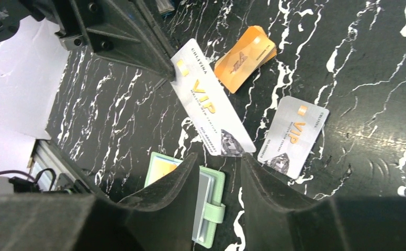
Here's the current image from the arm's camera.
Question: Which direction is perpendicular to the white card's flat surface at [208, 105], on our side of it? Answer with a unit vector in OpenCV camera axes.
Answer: x=-0.69, y=0.49, z=-0.53

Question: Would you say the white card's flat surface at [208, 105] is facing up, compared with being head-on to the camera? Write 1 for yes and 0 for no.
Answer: 0

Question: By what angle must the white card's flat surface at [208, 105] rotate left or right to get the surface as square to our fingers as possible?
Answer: Turn it 41 degrees right.

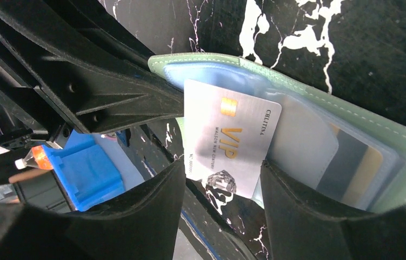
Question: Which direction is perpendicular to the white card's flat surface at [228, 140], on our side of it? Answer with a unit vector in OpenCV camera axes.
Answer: x=-0.39, y=0.52, z=-0.76

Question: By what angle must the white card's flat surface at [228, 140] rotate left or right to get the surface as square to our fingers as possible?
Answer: Turn it 20 degrees right.

